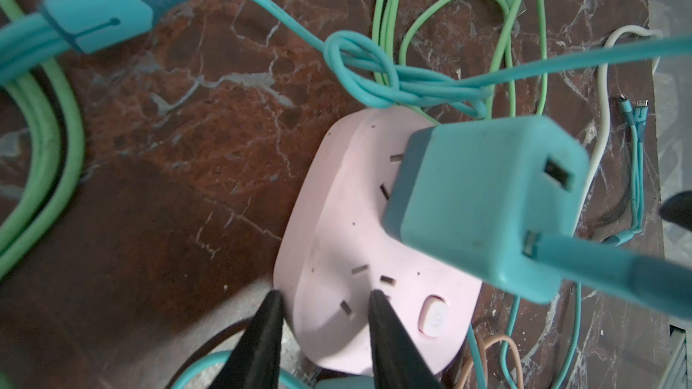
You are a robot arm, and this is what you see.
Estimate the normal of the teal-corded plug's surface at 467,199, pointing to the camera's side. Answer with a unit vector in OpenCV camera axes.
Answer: (-0.82, -0.31, -0.49)
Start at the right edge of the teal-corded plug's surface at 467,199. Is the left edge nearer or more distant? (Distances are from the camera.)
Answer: more distant
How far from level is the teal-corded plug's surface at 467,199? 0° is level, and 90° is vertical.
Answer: 88°
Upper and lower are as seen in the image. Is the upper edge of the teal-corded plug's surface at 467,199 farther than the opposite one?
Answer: yep
